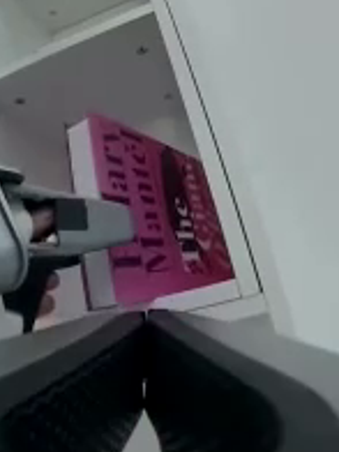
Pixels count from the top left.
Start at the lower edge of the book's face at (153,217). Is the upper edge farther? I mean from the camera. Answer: Yes.
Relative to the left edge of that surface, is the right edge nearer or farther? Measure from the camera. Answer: Farther.
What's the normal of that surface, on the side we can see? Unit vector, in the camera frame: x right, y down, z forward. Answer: (0.77, -0.30, -0.56)
